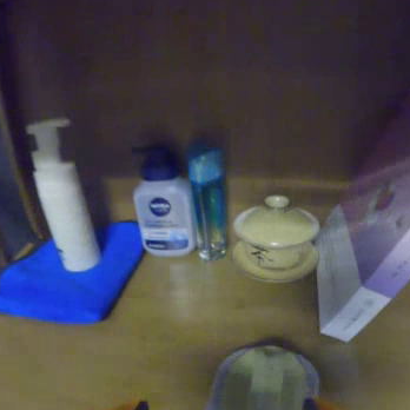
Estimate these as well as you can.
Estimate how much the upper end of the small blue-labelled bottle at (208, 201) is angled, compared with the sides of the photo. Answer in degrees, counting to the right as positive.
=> -6
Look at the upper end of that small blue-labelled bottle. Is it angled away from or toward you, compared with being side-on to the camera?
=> Toward
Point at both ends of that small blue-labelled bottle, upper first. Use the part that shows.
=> (202, 142) and (215, 259)
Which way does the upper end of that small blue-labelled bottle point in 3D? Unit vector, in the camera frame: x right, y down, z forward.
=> [-0.09, -0.87, -0.49]
